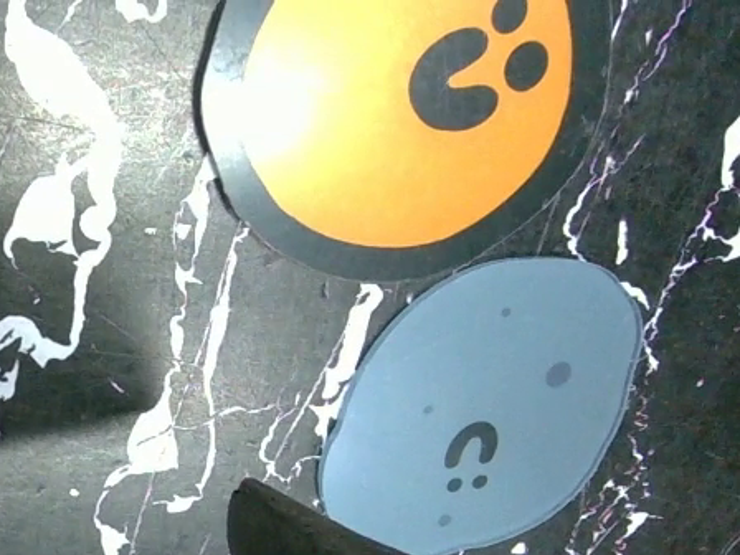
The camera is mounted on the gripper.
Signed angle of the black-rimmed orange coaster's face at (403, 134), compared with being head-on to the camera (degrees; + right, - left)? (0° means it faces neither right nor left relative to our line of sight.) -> 34
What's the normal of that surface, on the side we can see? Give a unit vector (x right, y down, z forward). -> [0.53, 0.24, -0.81]
